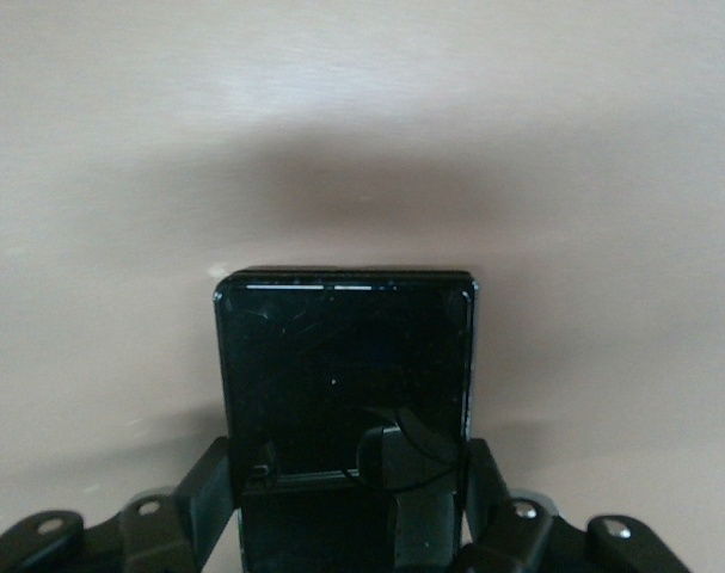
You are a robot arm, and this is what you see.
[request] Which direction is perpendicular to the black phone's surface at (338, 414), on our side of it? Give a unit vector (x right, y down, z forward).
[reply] [-0.02, 0.25, -0.97]
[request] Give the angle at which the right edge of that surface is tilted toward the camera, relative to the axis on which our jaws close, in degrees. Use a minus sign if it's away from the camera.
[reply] -1
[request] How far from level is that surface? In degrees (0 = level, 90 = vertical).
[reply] 2 degrees.
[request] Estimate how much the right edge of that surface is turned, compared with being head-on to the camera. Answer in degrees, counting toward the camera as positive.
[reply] 4
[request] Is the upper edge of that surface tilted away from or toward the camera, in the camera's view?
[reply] Toward.
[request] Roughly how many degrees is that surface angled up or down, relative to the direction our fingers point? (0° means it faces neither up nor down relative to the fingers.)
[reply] Down by 8 degrees.
